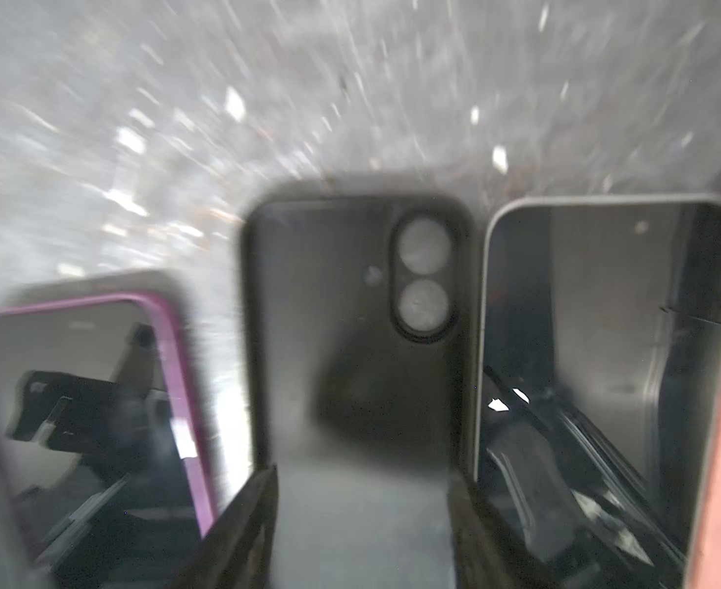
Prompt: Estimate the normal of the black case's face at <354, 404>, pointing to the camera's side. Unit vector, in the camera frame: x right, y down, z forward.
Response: x=-0.07, y=0.15, z=-0.99

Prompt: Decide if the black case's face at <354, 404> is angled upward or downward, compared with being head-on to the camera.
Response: downward

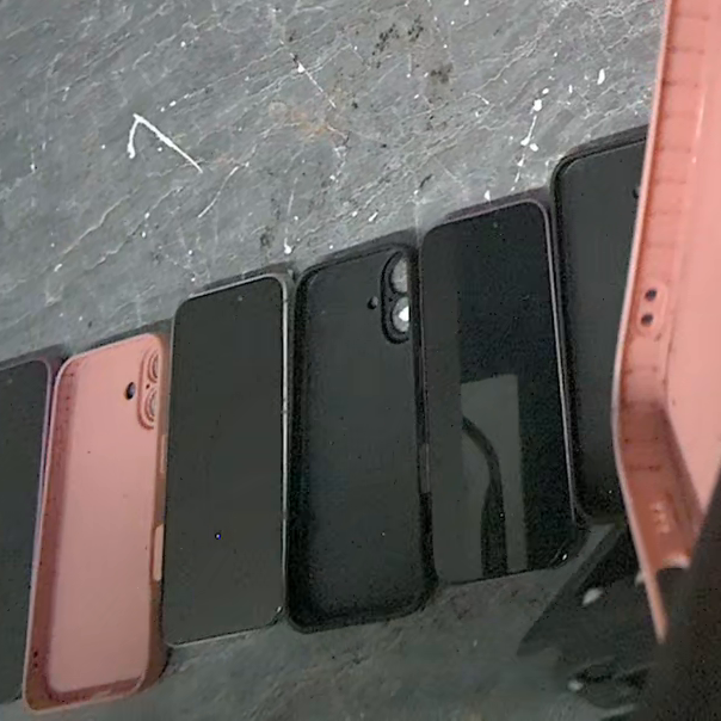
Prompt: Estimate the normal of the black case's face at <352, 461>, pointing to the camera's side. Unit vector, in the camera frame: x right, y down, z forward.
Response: x=-0.65, y=0.00, z=-0.76

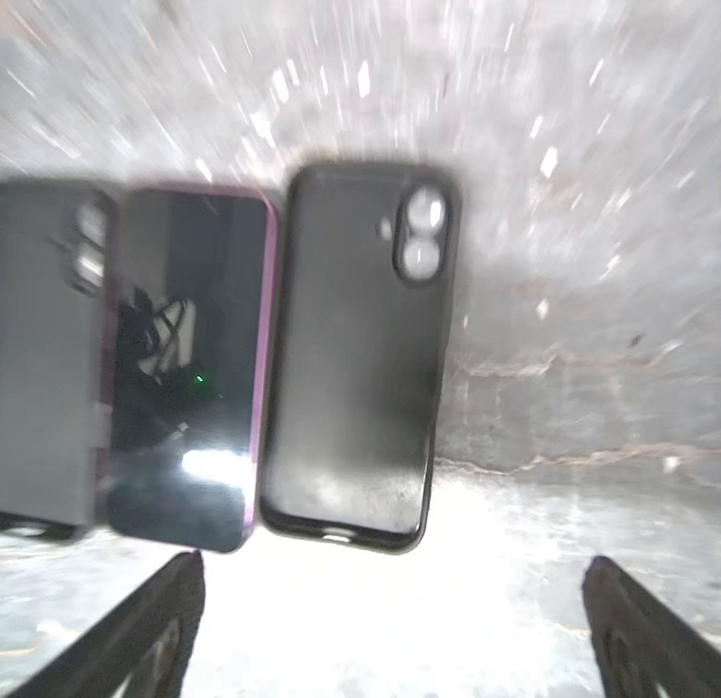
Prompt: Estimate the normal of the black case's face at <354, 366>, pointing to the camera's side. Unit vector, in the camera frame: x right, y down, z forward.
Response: x=-0.16, y=0.03, z=-0.99

